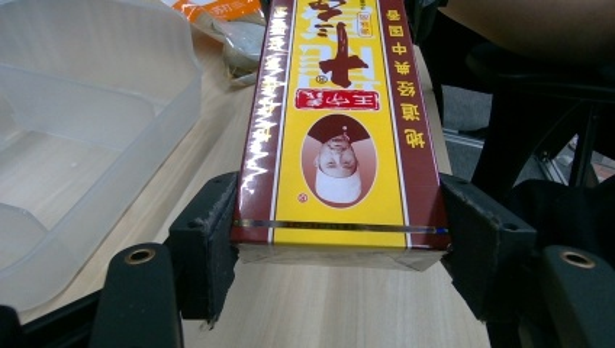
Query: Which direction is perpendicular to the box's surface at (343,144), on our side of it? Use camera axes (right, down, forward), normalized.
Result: x=0.01, y=-0.49, z=-0.87
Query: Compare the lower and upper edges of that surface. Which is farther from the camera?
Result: upper
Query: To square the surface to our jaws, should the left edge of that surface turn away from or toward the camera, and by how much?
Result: turn it away from the camera by 1°
